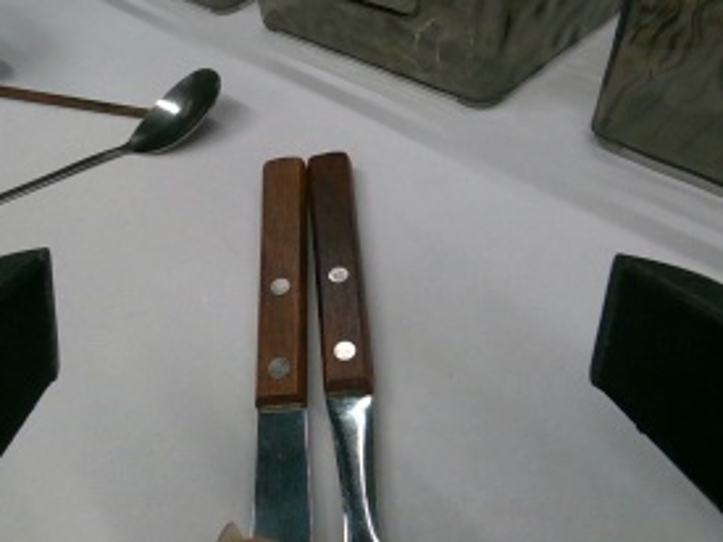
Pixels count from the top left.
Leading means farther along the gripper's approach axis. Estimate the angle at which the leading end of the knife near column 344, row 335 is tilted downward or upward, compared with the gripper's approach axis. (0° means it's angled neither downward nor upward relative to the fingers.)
Up by 31 deg.
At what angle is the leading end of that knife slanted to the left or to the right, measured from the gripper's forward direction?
0 deg.
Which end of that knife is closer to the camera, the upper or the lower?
Lower.
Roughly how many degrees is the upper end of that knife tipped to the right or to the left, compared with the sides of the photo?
Left by 5 deg.
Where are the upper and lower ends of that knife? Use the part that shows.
column 326, row 154 and column 363, row 541
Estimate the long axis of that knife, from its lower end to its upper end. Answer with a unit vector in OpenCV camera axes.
x=-0.10, y=-0.81, z=0.58
